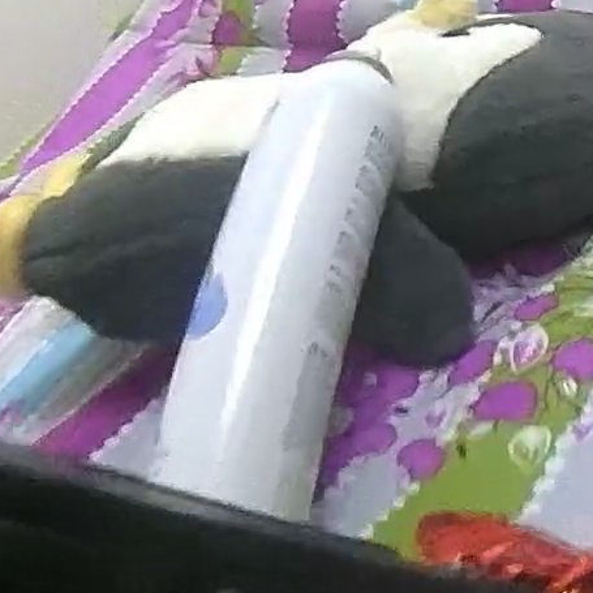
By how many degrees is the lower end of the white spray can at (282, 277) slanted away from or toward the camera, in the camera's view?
32° toward
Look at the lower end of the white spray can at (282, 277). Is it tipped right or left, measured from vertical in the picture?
left
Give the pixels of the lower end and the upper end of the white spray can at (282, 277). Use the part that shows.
(224, 506) and (363, 56)
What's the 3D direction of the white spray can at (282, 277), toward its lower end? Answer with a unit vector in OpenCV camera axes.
(-0.22, 0.84, -0.49)
